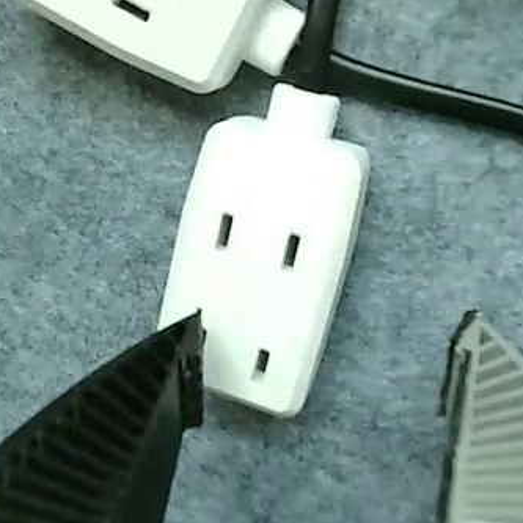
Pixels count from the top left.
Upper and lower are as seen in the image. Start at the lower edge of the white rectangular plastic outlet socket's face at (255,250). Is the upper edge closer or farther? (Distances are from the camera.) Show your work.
Normal (right, down, forward): x=-0.26, y=0.19, z=-0.95
Result: Closer.

